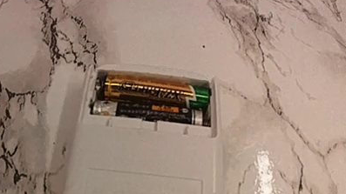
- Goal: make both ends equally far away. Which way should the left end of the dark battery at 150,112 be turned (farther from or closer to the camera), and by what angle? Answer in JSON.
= {"turn": "farther", "degrees": 3}
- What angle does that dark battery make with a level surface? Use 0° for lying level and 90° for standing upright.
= 0 degrees
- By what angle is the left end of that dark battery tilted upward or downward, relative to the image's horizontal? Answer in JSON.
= {"direction": "up", "degrees": 5}
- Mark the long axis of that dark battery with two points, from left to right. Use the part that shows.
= 92,107 and 208,118
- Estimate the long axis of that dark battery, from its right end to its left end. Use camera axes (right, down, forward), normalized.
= (-0.99, -0.10, -0.12)
